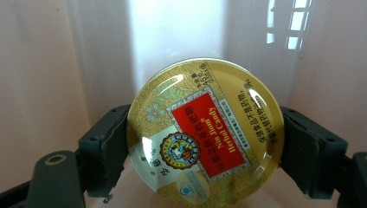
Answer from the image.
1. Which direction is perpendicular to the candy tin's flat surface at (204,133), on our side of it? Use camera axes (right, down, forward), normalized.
x=-0.08, y=0.22, z=-0.97
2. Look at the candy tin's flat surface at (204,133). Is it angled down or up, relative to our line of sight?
down
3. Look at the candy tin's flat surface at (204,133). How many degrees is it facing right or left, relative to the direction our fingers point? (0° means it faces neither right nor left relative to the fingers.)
5 degrees left
